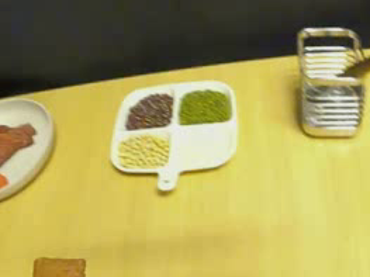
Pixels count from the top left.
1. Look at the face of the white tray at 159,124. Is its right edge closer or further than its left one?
closer
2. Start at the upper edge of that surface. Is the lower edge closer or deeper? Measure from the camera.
closer
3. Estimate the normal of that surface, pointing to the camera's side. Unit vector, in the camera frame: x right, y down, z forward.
x=-0.23, y=-0.68, z=-0.69
